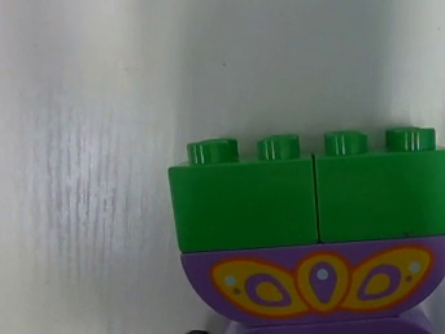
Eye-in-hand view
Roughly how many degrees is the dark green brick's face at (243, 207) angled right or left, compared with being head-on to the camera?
left by 8°
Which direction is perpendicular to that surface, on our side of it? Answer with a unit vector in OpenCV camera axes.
(-0.17, 0.06, -0.98)
